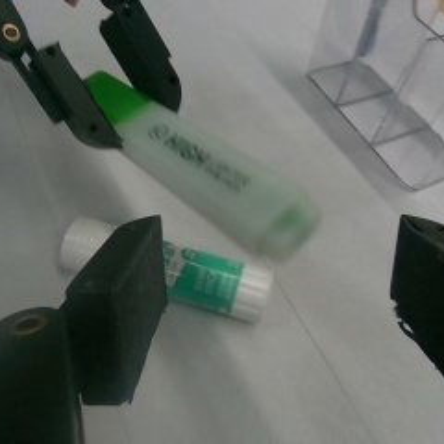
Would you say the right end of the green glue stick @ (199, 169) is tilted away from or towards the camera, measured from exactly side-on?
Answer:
towards the camera
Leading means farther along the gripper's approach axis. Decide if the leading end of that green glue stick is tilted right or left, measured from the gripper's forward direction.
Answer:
left
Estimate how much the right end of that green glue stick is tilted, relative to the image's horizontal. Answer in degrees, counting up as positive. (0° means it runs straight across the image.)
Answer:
-35
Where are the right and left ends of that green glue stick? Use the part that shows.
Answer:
(304, 244) and (82, 86)
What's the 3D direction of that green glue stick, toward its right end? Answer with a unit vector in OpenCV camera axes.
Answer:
(0.69, 0.54, -0.48)
